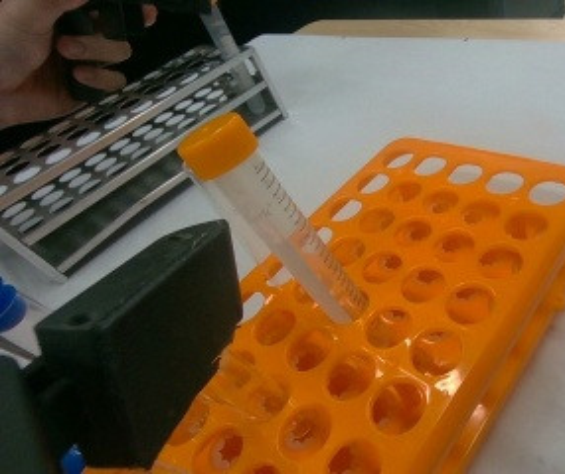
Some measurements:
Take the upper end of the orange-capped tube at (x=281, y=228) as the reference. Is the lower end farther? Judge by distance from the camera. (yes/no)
Yes
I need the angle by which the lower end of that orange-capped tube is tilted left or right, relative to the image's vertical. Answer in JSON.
{"direction": "right", "degrees": 39}
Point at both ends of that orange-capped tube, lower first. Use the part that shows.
(x=356, y=319) and (x=199, y=128)
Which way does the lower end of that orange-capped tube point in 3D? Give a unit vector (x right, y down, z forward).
x=0.56, y=0.70, z=0.45
